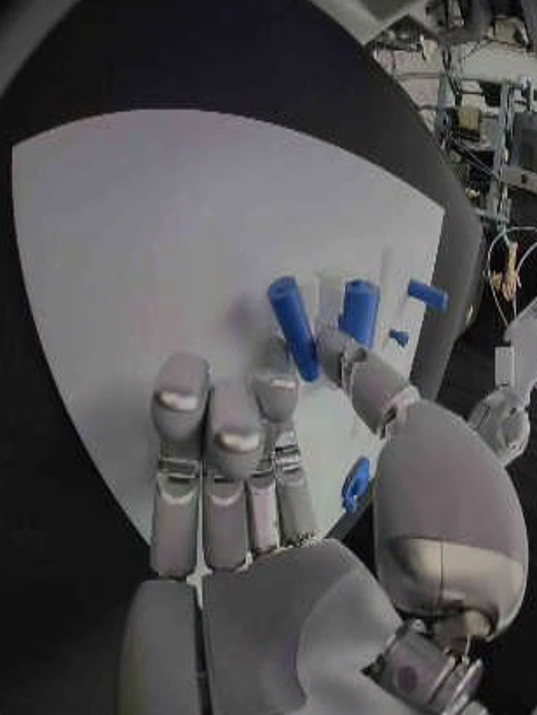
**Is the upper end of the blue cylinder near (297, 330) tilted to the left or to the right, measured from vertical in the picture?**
To the left

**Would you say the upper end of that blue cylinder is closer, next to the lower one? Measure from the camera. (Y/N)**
Y

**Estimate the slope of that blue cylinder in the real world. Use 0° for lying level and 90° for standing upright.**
1 deg

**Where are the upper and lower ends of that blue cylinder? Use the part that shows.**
(278, 279) and (315, 379)

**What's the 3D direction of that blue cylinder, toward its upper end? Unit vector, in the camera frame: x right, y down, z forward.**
x=-0.41, y=-0.63, z=-0.66

